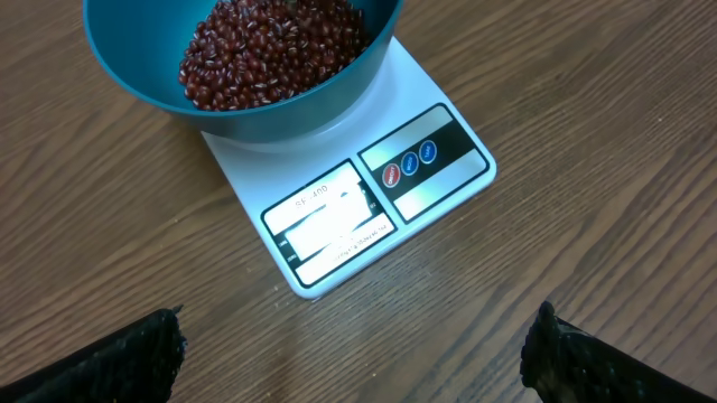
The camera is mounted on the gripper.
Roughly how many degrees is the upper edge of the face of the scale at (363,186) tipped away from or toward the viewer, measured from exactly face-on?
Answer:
Away by 16 degrees.
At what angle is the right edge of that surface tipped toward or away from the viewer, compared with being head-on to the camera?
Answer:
Toward by 1 degree.
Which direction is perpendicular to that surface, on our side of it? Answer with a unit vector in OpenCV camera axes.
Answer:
(-0.02, -0.24, -0.97)
